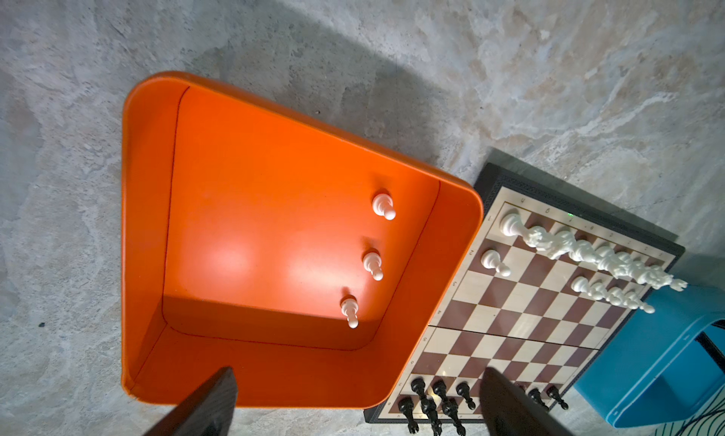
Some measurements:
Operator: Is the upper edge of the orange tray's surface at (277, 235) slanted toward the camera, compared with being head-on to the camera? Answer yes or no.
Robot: yes
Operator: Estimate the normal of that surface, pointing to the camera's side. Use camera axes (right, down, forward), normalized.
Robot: x=0.22, y=0.38, z=-0.90
